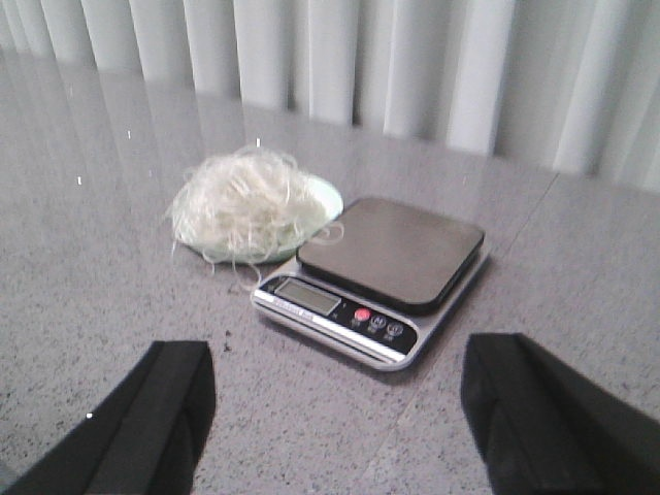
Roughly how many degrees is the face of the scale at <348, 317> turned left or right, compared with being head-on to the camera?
left by 4°

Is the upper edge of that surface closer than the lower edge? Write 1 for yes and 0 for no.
0

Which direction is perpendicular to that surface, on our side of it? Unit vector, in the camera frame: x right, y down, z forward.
[-0.07, -0.78, -0.62]

